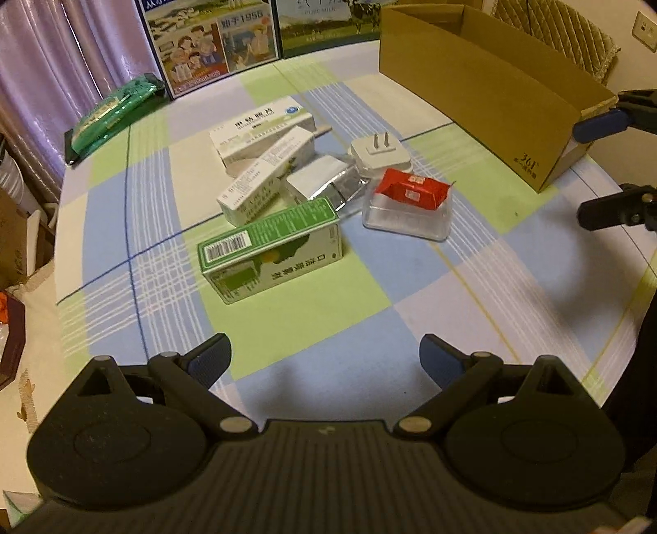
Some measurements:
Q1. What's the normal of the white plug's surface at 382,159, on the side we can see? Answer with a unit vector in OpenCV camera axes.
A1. x=-0.07, y=-0.44, z=-0.89

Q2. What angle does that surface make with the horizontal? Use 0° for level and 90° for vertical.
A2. 2 deg

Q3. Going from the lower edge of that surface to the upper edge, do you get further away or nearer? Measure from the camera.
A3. further away

